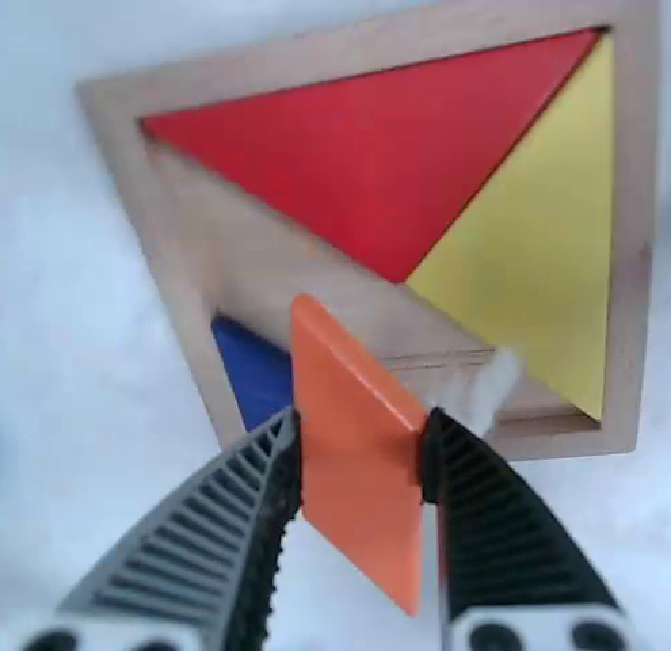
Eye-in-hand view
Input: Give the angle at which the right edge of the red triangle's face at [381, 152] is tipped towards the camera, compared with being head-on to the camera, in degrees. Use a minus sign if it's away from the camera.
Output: 1
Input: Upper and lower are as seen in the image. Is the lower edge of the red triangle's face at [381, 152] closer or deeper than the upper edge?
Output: Deeper
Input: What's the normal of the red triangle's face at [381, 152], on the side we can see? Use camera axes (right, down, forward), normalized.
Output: x=-0.09, y=0.50, z=-0.86
